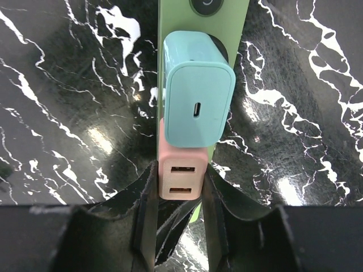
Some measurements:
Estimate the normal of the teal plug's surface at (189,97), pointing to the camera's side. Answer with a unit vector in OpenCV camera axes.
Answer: x=0.09, y=0.56, z=-0.83
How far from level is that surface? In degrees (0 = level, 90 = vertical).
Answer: 15°
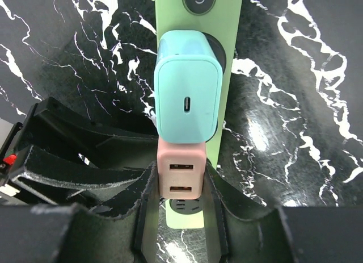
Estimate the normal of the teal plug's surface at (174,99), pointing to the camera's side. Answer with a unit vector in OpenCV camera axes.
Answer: x=0.02, y=0.46, z=-0.89
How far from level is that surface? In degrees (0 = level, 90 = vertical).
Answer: 13°
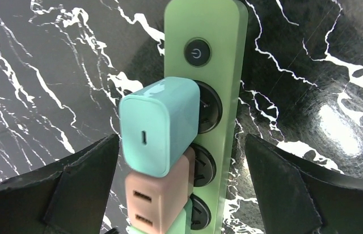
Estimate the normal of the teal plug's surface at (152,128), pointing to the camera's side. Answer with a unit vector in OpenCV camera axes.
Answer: x=-0.39, y=0.36, z=-0.85
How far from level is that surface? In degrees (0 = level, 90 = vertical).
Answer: 1°
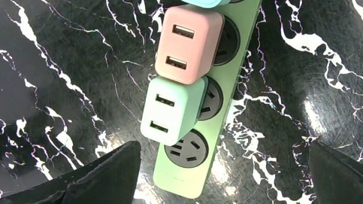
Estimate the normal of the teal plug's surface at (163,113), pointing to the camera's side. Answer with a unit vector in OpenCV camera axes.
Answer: x=-0.35, y=0.27, z=-0.90
